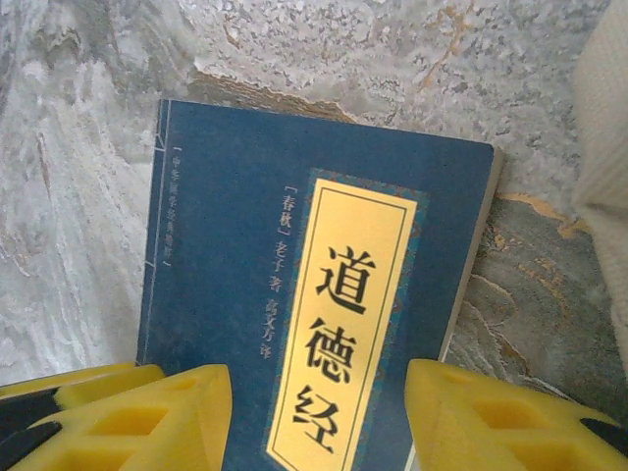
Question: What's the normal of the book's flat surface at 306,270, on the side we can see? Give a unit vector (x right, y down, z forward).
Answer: (-0.61, 0.05, -0.79)

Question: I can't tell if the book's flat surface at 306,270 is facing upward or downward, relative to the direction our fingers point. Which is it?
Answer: up

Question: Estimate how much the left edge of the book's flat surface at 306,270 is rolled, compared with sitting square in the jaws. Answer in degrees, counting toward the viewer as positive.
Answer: -37

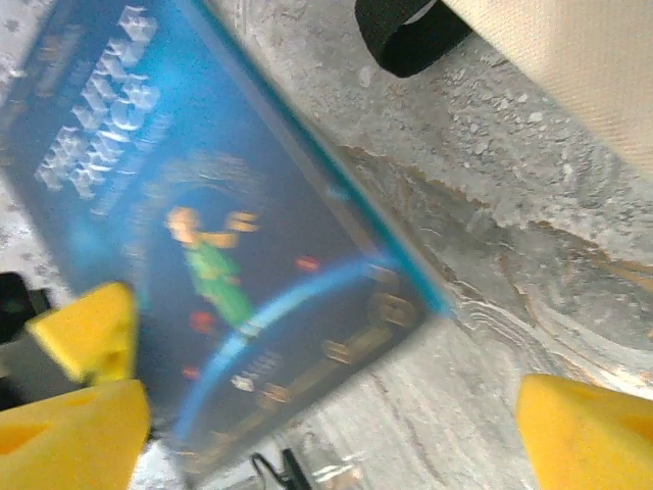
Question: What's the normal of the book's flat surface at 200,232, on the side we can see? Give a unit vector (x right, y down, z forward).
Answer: (-0.48, 0.13, -0.87)

